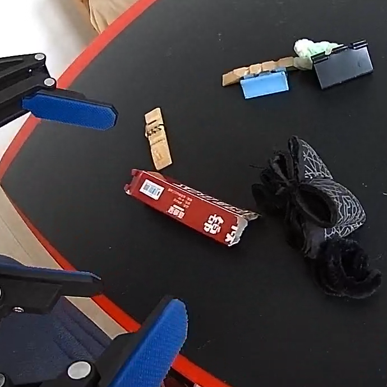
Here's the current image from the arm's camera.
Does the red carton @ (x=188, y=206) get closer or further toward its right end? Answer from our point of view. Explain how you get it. Ends: right (x=248, y=237); left (x=129, y=175)
Axis, left to right (right, down, forward): (0.73, 0.35, -0.58)
Result: closer
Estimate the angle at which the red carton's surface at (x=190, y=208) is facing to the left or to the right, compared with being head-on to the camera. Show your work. Normal (right, down, forward): (-0.44, -0.40, -0.80)
Result: left by 29 degrees
